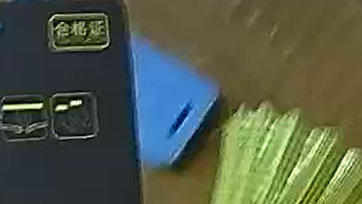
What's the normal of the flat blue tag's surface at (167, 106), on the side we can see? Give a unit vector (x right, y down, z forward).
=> x=0.16, y=-0.47, z=-0.87
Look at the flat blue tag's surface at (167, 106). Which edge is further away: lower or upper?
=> upper
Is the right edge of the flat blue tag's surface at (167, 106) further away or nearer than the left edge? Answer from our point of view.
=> further away
